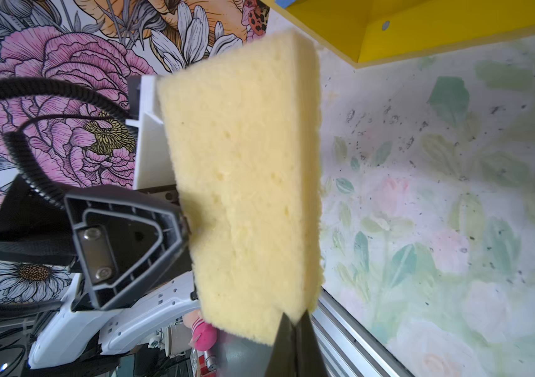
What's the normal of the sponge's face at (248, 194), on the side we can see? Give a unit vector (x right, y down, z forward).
[-0.58, 0.16, -0.80]

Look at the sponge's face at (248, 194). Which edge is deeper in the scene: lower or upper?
lower

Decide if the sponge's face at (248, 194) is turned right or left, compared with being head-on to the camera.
left

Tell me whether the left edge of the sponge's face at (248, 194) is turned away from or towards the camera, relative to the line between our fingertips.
away

